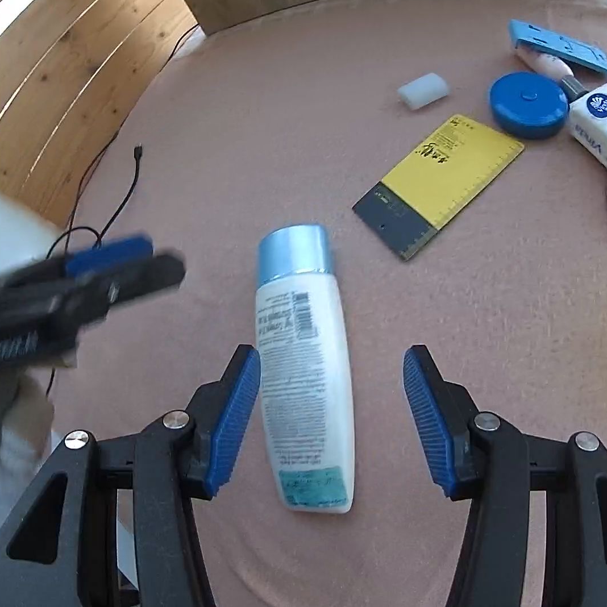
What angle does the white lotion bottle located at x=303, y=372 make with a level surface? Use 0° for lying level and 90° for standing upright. 4 degrees
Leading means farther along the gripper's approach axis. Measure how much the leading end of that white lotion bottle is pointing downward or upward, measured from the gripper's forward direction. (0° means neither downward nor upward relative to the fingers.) Up by 53 degrees
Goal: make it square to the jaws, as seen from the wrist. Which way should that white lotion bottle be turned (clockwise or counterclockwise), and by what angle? Turn it CW by 8 degrees
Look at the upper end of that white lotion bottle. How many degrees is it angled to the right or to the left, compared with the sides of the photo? Left by 6 degrees
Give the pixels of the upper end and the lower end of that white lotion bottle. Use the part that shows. x=290, y=225 and x=321, y=516
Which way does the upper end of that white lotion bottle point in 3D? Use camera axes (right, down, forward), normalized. x=-0.09, y=-0.96, z=0.27
